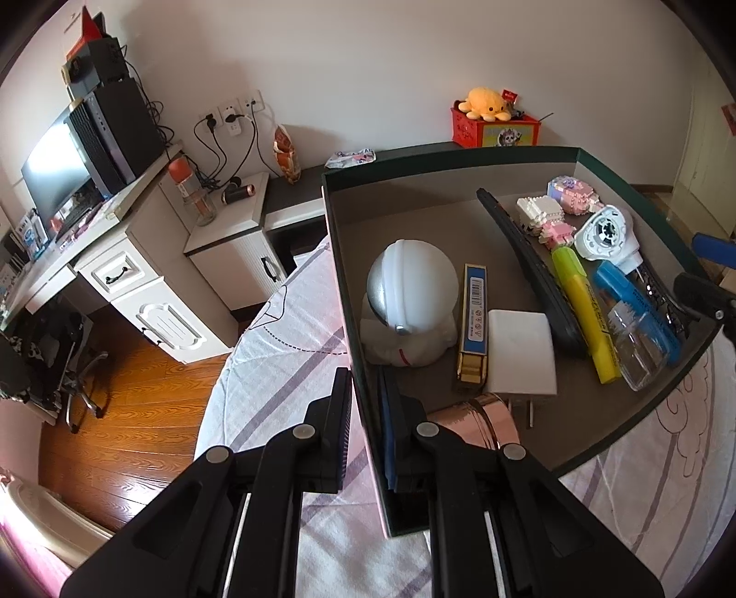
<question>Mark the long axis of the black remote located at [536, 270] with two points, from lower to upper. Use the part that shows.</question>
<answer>[579, 359] and [480, 187]</answer>
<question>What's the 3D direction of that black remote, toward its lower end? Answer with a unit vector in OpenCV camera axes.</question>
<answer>[0.13, 0.80, -0.59]</answer>
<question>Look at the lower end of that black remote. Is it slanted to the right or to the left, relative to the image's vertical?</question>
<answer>to the right</answer>
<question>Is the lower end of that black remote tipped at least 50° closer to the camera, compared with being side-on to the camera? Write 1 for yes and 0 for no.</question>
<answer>0</answer>
